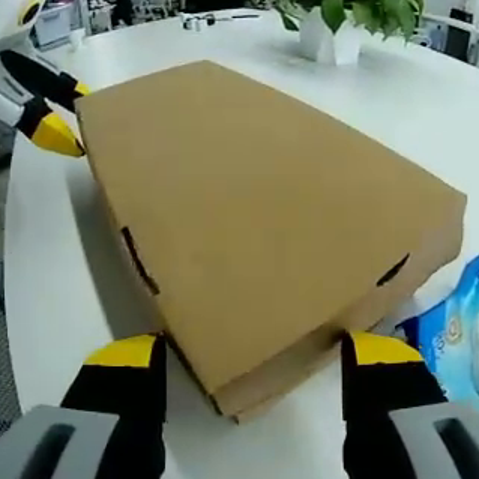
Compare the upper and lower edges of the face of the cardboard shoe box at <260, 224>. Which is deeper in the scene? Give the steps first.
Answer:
Normal (right, down, forward): (-0.06, -0.66, -0.75)
Result: The upper edge.
